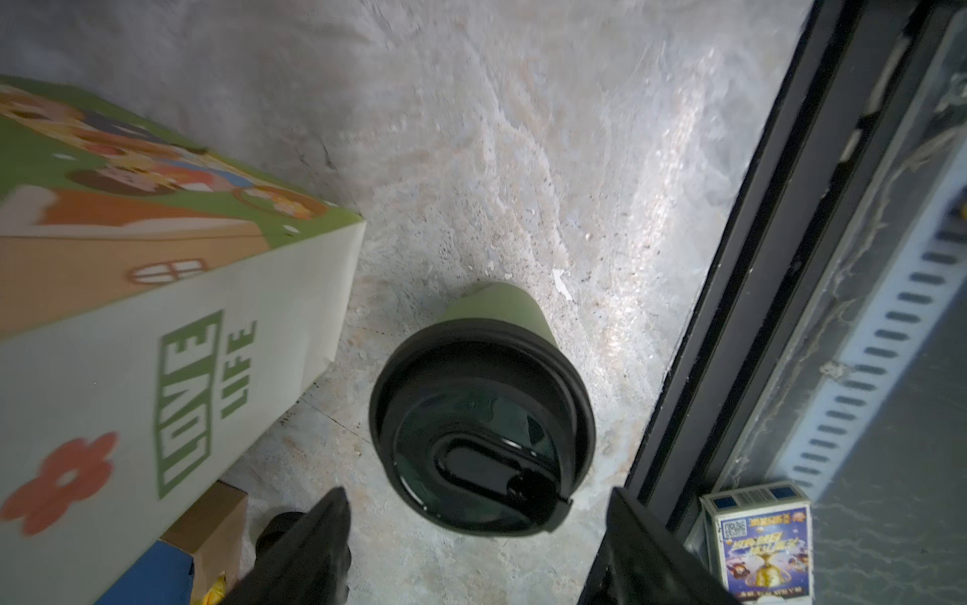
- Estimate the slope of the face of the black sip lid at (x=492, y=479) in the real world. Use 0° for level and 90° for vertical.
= 3 degrees
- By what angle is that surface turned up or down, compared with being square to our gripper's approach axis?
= up by 7 degrees
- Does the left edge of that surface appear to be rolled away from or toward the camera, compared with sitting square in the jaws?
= away
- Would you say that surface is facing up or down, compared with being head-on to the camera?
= down
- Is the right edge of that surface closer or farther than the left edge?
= closer
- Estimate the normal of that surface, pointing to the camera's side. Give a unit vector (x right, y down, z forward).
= [-0.16, 0.31, -0.94]
